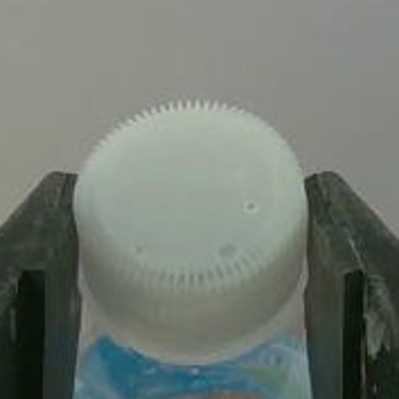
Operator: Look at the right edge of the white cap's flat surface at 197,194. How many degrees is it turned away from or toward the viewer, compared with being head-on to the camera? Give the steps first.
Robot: Normal (right, down, forward): (0.04, -0.43, -0.90)
Result: away by 2°
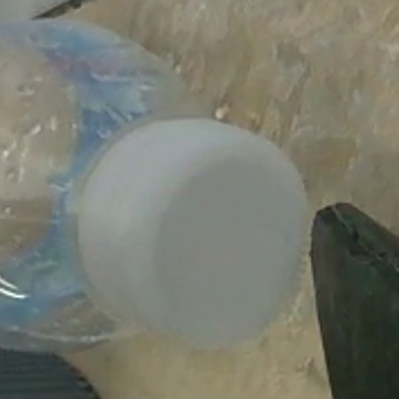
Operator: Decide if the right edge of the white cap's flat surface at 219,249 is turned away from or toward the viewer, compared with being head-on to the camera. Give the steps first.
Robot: Normal (right, down, forward): (0.35, 0.12, -0.93)
Result: away
